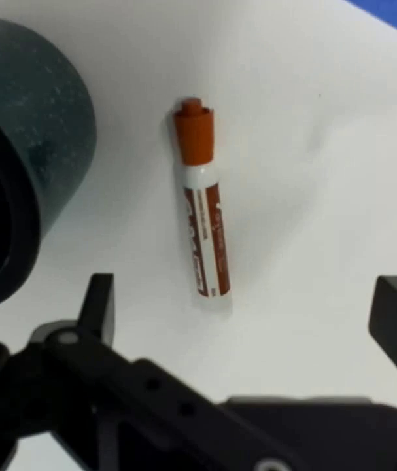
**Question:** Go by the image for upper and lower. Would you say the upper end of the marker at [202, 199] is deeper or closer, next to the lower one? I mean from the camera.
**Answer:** closer

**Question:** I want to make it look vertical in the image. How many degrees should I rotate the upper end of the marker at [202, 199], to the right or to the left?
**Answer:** turn it to the right by 7°

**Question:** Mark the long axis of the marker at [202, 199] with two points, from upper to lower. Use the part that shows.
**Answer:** [189, 98] and [215, 297]

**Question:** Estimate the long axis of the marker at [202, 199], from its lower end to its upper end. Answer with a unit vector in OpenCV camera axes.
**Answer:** (-0.12, -0.87, -0.48)

